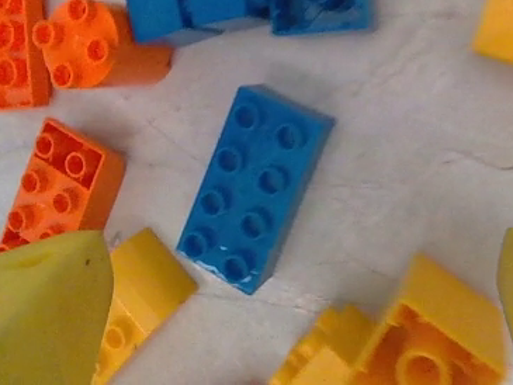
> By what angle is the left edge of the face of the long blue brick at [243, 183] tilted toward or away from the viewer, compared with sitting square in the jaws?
18 degrees away
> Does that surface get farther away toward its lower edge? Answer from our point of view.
yep
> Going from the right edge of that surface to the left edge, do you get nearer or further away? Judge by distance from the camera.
further away
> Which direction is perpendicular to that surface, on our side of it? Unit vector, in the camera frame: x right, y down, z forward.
[-0.38, 0.20, -0.90]
